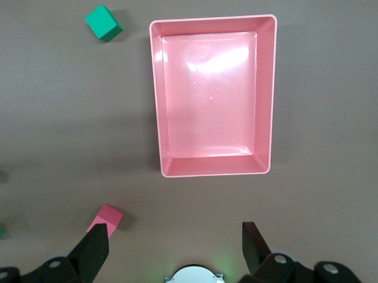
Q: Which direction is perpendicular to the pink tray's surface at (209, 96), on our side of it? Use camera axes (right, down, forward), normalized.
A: x=-0.03, y=0.27, z=-0.96
